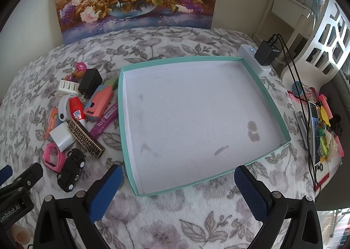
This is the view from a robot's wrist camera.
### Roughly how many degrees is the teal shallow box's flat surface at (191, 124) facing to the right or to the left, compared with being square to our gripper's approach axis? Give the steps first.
Normal (right, down, forward): x=0.06, y=-0.41, z=-0.91
Fingers: x=0.02, y=-0.24, z=0.97
Result: right by 6 degrees

